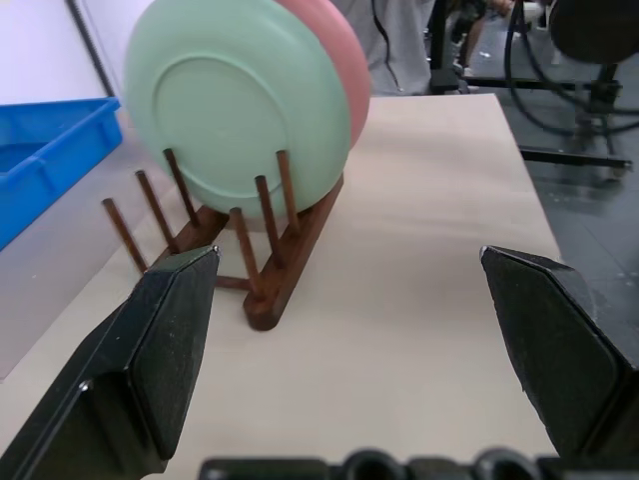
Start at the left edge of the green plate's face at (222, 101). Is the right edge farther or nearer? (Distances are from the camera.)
Nearer
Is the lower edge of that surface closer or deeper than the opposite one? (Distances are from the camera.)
Deeper
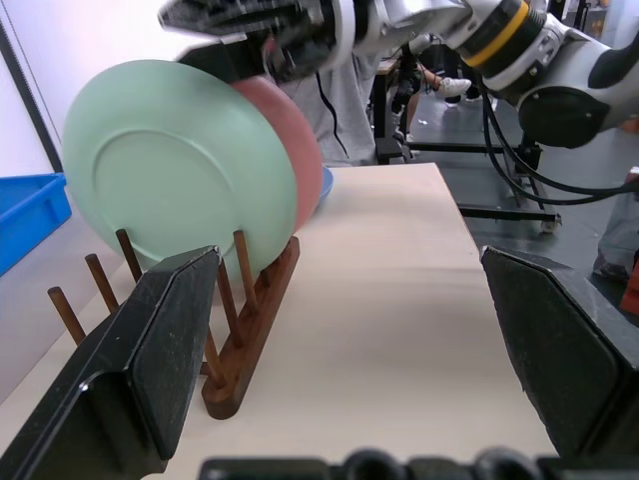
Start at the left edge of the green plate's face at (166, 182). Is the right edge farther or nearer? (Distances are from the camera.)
Nearer
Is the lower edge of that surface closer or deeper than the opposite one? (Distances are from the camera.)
Deeper
